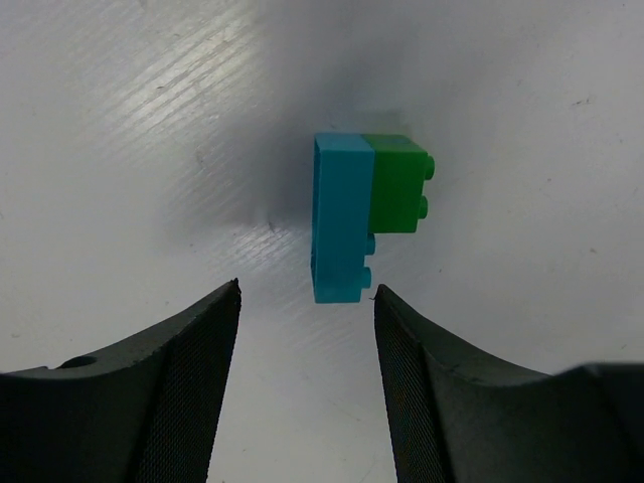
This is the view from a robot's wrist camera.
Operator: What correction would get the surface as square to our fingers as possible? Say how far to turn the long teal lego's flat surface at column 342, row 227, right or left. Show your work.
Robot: Normal (right, down, forward): (0.02, 0.43, -0.90)
Fingers: (0.01, -0.77, 0.64)
Result: turn it 2° left
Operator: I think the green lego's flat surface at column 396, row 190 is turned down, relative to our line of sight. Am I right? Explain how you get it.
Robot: Normal (right, down, forward): (0.08, 0.42, -0.90)
Result: yes
